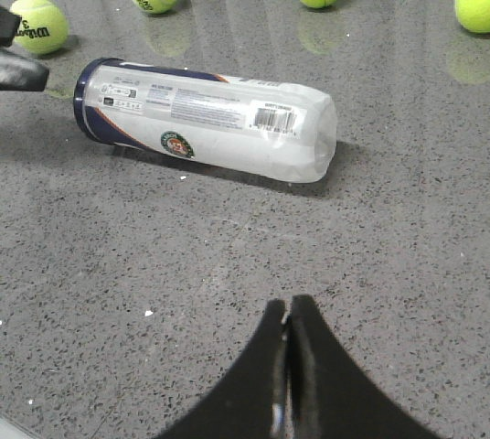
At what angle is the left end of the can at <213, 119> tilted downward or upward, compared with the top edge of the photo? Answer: 12° upward
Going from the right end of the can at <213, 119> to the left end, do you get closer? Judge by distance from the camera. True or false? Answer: false
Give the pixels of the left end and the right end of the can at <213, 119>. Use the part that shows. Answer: <74, 90> and <336, 145>
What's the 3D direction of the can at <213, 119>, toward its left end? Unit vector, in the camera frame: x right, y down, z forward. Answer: (-0.86, -0.25, 0.44)
